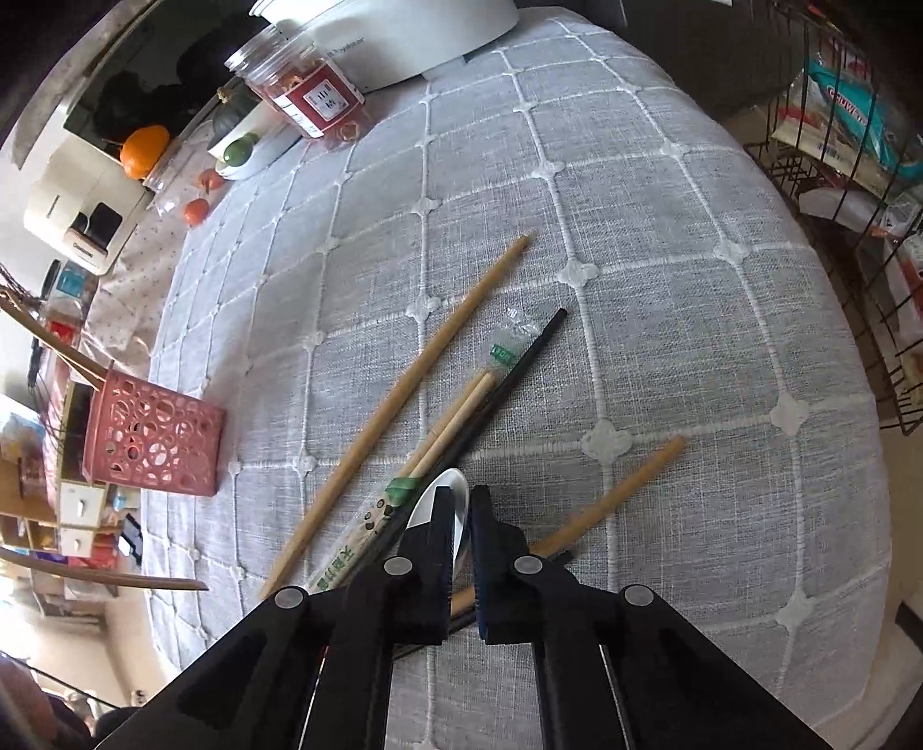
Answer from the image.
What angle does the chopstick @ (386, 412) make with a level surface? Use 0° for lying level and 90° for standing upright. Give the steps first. Ends: upper (526, 235); lower (261, 599)
Axis, lower to upper (right, down, forward): (0.61, -0.79, 0.01)
Up: (-0.40, -0.29, -0.87)
Result: 1°
